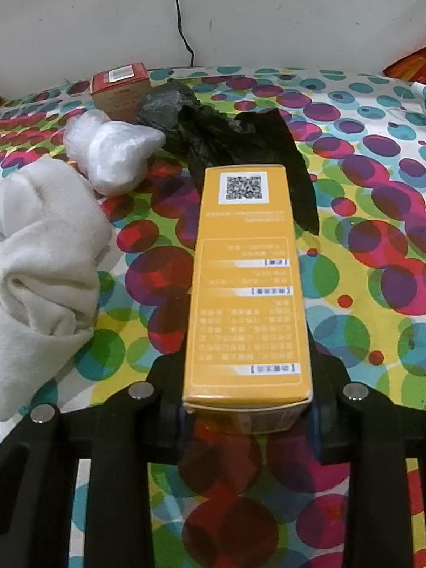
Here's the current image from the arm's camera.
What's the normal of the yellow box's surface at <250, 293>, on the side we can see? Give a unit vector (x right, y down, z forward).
x=-0.11, y=-0.52, z=-0.84
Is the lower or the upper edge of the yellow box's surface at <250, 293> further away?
Upper.
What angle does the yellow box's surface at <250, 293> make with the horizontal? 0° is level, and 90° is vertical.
1 degree.
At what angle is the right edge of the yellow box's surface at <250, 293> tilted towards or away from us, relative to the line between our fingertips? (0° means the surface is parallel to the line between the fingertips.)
Towards by 2 degrees.
